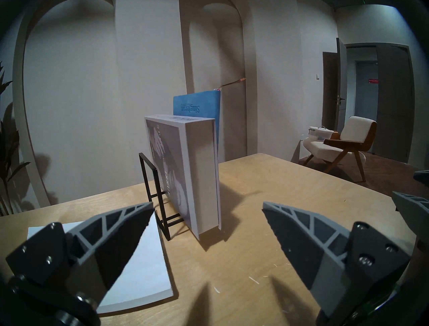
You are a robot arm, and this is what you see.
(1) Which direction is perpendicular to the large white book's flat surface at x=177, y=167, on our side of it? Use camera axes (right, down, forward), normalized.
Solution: x=-0.85, y=0.24, z=-0.48
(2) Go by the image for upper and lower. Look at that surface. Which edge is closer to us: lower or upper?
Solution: Upper.
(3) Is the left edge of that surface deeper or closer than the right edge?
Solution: Deeper.
